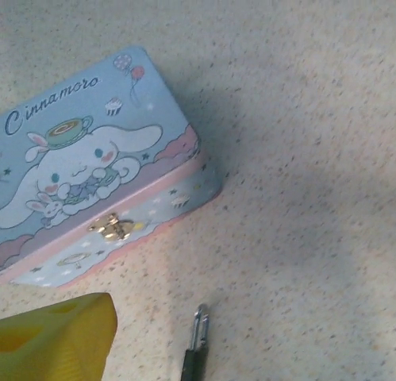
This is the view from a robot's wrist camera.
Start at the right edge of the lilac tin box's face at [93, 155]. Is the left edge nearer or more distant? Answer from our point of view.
more distant
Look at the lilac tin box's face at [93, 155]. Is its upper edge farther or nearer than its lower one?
farther
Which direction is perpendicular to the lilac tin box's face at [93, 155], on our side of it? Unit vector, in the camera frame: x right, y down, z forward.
x=-0.28, y=-0.36, z=-0.89
